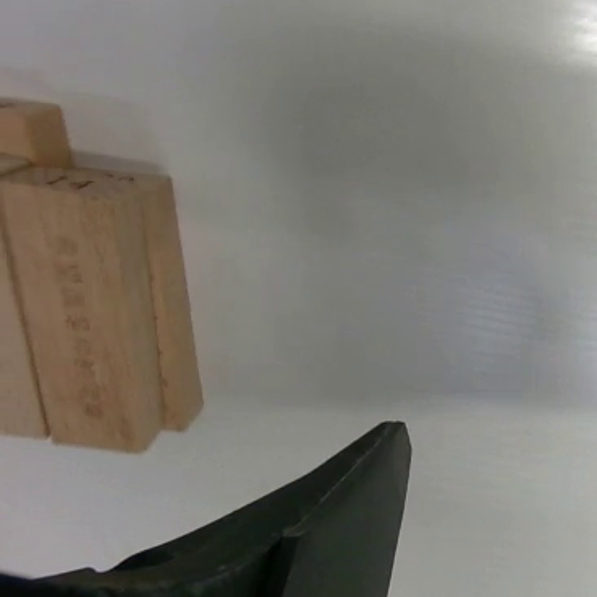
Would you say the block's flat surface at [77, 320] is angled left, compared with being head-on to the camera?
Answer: yes
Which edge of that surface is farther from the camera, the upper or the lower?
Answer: lower
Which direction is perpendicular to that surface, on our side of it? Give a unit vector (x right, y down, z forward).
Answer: x=-0.24, y=0.41, z=-0.88
